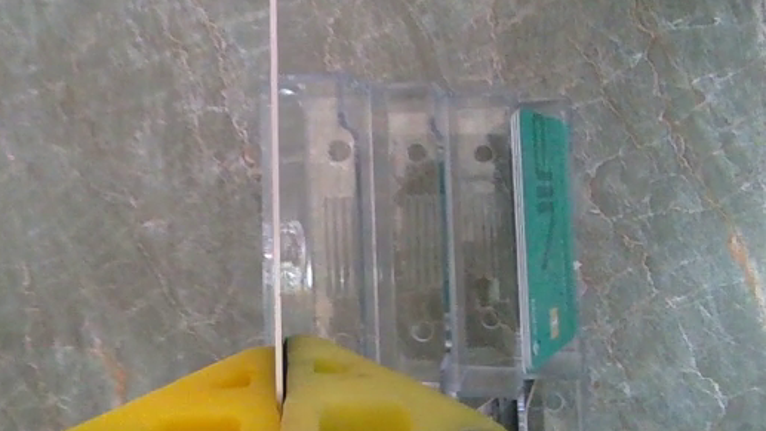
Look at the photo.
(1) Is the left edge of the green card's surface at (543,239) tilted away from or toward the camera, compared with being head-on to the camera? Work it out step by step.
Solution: Normal (right, down, forward): [0.86, -0.01, -0.51]
Result: toward the camera
